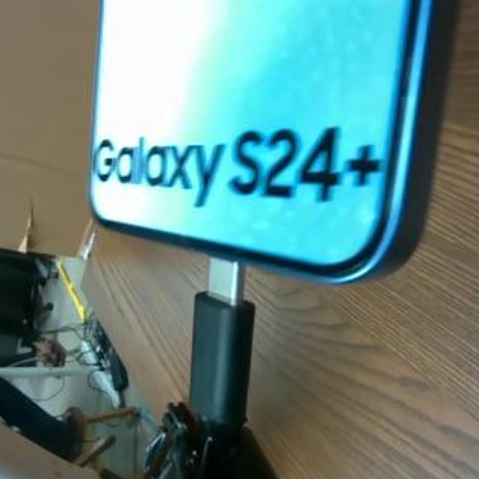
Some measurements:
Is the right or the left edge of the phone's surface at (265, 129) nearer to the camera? the right edge
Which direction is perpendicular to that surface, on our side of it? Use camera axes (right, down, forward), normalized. x=-0.73, y=-0.04, z=-0.68
